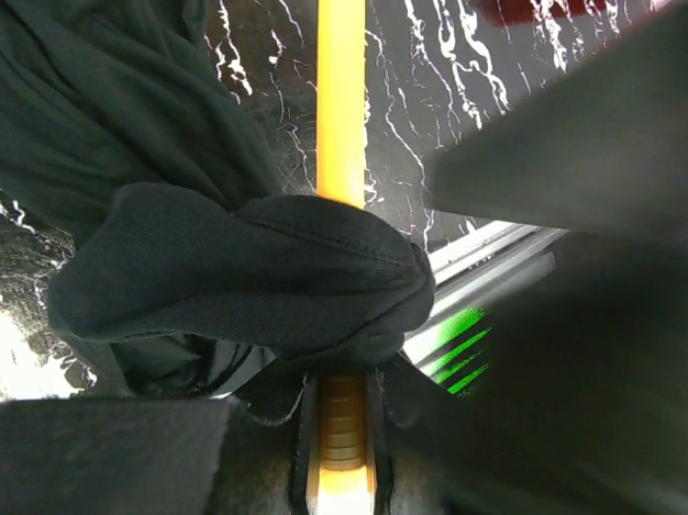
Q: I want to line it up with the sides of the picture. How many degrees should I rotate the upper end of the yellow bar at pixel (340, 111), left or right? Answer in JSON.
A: {"turn": "none", "degrees": 0}
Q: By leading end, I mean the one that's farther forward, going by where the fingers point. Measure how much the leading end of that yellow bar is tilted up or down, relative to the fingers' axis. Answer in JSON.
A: {"direction": "up", "degrees": 46}
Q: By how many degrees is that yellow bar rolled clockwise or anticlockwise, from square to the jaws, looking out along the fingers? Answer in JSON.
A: {"direction": "anticlockwise", "degrees": 1}
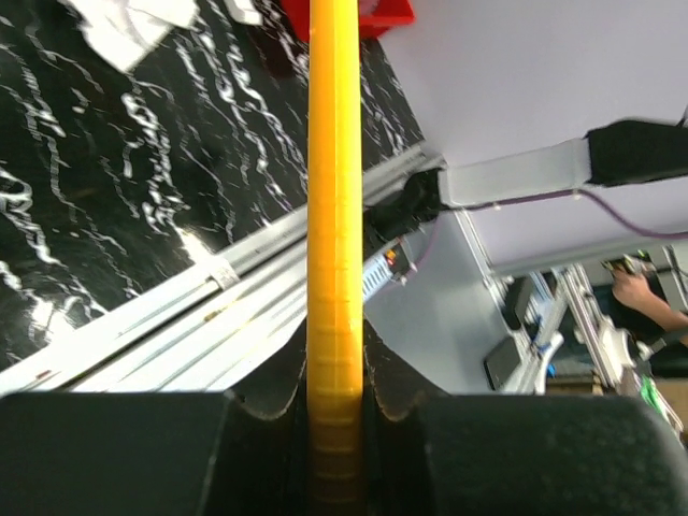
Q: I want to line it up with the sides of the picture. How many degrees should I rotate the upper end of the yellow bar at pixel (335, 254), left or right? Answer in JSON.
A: {"turn": "none", "degrees": 0}
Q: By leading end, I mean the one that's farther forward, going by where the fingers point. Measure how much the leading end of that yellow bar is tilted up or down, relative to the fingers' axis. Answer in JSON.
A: {"direction": "up", "degrees": 36}
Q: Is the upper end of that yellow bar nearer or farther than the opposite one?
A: Farther
